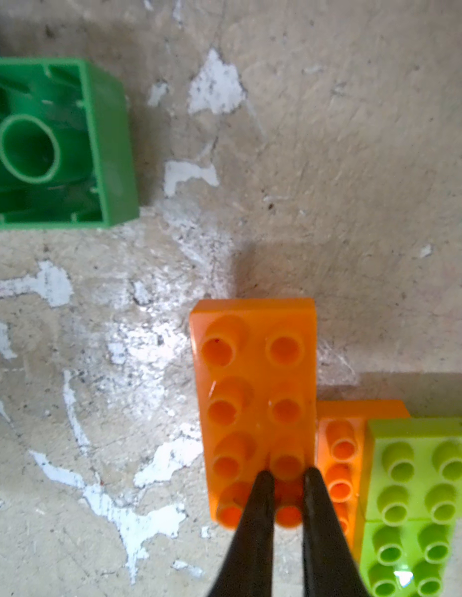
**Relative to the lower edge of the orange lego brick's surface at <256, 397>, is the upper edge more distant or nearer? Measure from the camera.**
Nearer

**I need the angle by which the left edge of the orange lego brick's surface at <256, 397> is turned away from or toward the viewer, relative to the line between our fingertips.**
Away from the viewer by 2°

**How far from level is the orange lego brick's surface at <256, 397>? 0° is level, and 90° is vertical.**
7°

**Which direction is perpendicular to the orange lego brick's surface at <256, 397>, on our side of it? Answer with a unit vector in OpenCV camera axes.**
x=-0.19, y=0.25, z=-0.95

